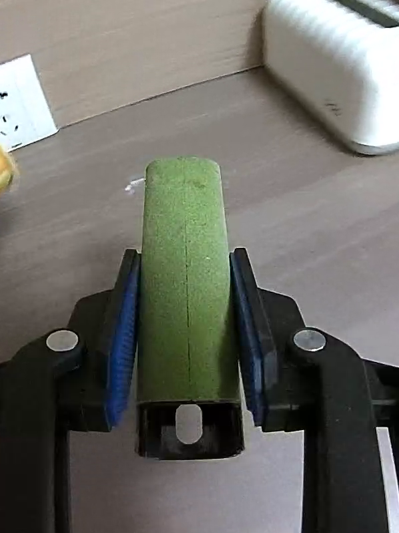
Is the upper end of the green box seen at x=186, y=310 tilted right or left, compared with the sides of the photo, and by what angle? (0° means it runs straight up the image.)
0°
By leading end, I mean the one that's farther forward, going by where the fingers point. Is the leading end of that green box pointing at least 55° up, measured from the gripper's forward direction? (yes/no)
No
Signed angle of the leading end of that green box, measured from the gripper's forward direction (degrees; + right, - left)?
1
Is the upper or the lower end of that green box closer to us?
Lower
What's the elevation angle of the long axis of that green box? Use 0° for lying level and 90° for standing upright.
5°
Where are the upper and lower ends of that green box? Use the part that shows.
x=187, y=157 and x=185, y=460
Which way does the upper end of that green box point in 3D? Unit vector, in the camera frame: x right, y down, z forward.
x=-0.01, y=-0.89, z=0.46
